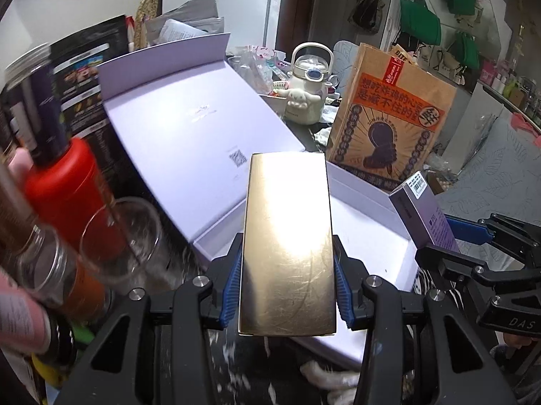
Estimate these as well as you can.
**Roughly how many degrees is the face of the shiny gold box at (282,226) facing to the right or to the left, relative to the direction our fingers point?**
4° left

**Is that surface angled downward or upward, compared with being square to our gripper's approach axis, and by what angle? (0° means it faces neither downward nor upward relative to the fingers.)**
44° up

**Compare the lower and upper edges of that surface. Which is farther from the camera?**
upper

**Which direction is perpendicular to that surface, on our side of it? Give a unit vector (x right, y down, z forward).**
(-0.10, -0.40, -0.91)

